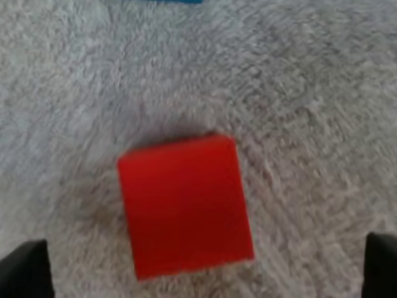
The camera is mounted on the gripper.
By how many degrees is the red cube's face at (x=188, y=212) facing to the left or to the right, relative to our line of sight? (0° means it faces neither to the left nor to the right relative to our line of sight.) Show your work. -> Normal (right, down, forward): (0.06, 0.05, -1.00)
Result: To the right by 2 deg
